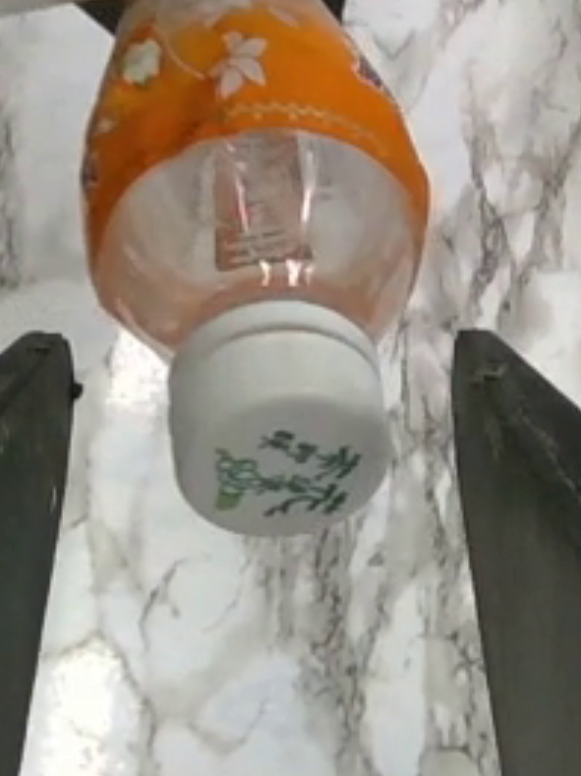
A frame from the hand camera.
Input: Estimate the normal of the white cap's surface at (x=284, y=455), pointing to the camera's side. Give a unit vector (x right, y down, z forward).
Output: [0.19, 0.72, -0.67]
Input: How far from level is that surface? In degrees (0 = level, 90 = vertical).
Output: 50 degrees
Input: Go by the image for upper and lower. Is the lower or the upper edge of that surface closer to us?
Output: upper
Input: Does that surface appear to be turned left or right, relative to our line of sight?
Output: right
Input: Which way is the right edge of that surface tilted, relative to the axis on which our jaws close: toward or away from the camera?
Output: away
